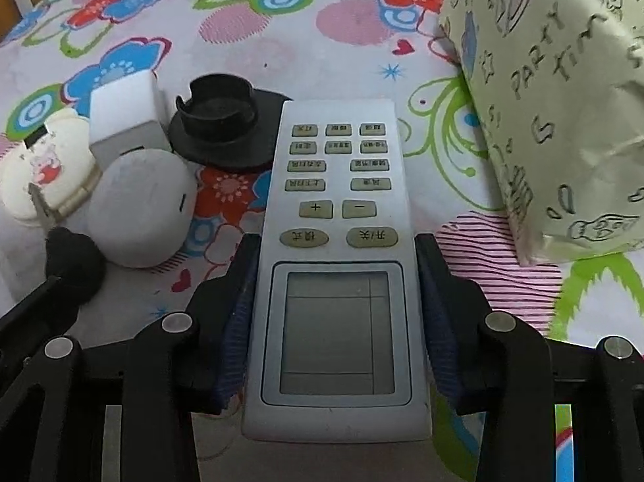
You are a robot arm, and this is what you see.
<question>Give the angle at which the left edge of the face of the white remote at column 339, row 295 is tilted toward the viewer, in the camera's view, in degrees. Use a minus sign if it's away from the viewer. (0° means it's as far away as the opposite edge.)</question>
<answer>-3</answer>
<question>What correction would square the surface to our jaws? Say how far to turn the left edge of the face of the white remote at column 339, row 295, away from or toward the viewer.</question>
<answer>turn it 3 degrees toward the viewer</answer>
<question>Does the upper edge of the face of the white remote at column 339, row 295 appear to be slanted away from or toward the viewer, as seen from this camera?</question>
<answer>away from the viewer</answer>
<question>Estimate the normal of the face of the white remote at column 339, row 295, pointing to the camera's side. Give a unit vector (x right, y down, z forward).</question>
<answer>(-0.08, -0.52, -0.85)</answer>
